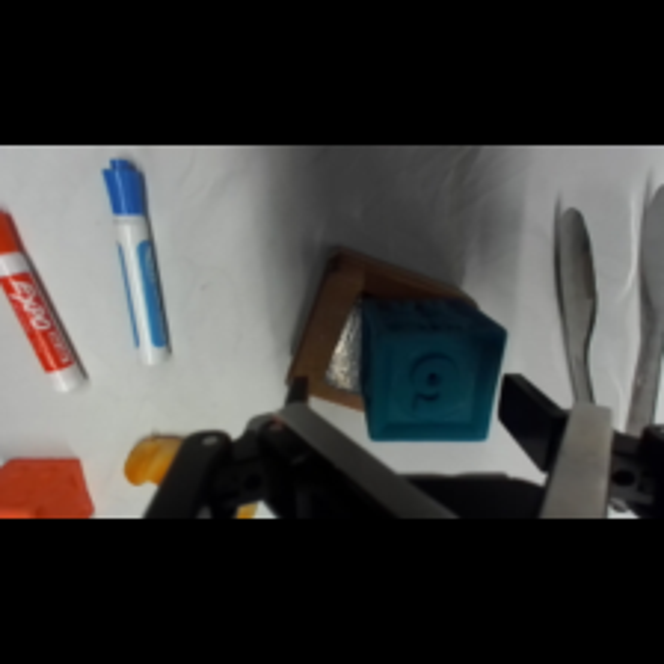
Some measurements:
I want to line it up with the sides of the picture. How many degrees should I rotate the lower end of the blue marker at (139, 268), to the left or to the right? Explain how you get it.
Ends: lower (155, 363); upper (121, 161)
Result: Turn it left by 10 degrees

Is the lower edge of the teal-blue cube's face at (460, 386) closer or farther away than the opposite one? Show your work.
Normal (right, down, forward): x=0.00, y=0.32, z=-0.95
Result: Farther away

